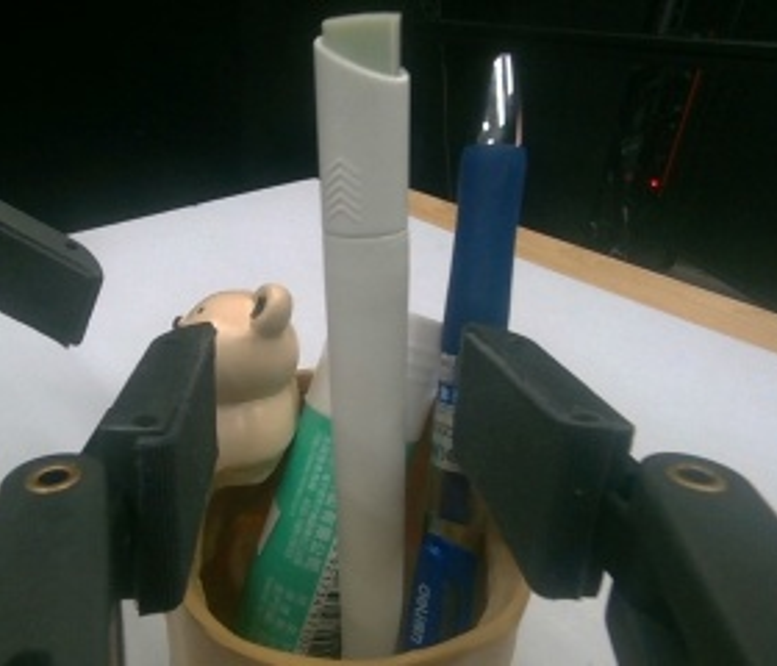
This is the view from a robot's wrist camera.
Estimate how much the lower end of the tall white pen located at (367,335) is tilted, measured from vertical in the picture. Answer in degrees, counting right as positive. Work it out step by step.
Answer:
Ends: lower (373,657); upper (359,14)
Result: 1
